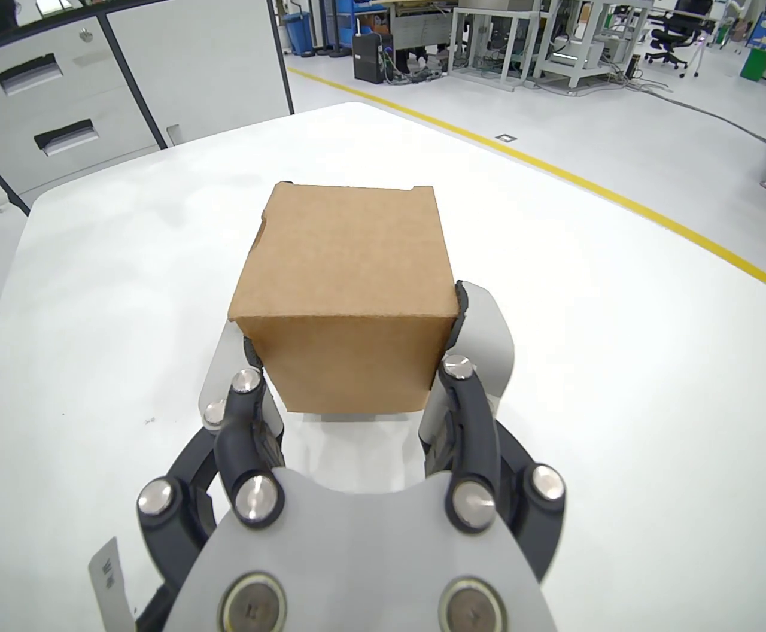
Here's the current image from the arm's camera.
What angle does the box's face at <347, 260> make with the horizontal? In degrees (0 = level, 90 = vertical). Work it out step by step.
Normal (right, down, forward): [0.03, -0.56, -0.83]
Up: [-0.02, -0.62, -0.79]
Result: 5 degrees
